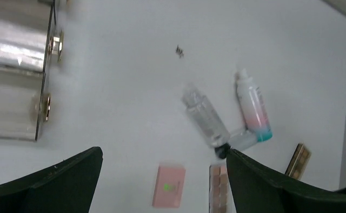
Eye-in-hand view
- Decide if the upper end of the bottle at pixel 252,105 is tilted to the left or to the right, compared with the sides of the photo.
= To the left.
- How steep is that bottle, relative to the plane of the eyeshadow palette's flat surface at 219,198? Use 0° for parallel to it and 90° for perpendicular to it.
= 4°.
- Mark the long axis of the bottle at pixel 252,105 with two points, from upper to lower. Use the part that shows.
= 241,69 and 263,141
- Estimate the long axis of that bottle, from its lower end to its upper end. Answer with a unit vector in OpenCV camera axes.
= [-0.35, -0.93, -0.07]
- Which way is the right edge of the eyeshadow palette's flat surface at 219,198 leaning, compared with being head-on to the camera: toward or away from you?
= Away from me.
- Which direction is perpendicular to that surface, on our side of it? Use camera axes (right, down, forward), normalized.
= [0.49, -0.05, -0.87]
